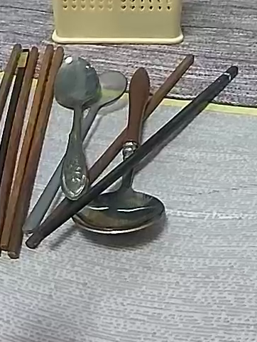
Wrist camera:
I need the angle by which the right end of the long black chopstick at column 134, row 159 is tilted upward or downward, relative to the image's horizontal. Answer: up by 39°
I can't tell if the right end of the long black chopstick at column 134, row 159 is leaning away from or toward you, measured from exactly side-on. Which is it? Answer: away
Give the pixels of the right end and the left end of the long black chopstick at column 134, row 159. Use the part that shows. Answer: column 239, row 69 and column 26, row 244
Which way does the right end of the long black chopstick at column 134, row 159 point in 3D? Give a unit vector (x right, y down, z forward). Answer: [0.59, -0.50, 0.63]
